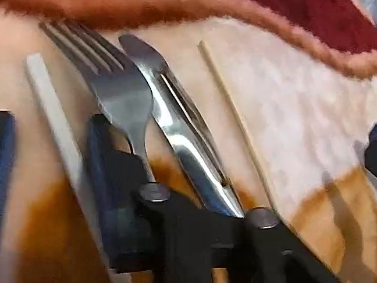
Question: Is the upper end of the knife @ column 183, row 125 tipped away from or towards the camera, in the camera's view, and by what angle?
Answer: 7 deg away from the camera.

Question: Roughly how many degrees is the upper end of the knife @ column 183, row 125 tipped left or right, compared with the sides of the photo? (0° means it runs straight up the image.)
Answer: 27 deg left.

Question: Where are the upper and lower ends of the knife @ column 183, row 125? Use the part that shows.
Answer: column 132, row 28 and column 230, row 223

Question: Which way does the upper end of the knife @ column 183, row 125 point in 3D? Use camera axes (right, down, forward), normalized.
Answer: x=-0.46, y=-0.89, z=0.06

